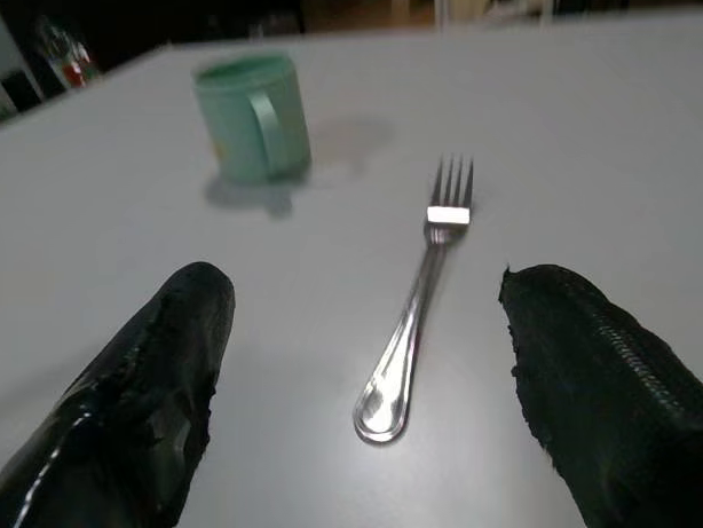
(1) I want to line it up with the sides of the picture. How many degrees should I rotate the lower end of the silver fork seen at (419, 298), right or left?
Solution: Turn it 19 degrees right.
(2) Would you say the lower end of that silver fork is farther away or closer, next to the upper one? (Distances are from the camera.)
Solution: Closer.
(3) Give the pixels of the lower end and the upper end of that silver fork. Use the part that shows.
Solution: (369, 441) and (466, 158)
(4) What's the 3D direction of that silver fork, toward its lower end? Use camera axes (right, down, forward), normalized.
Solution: [-0.34, 0.65, -0.68]
